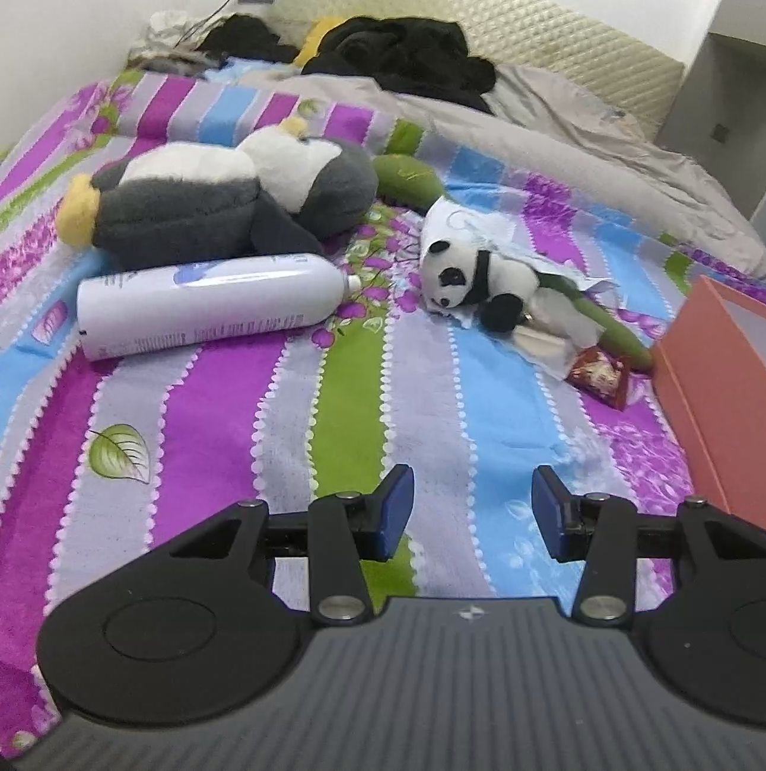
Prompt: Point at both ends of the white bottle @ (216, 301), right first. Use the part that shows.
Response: (360, 283) and (77, 328)

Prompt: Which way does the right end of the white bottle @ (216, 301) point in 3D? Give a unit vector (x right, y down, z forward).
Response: (0.86, -0.21, 0.47)

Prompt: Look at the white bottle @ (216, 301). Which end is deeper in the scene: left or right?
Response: The right end.

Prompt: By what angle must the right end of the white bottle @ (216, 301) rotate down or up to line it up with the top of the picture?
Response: Turn it 9° down.

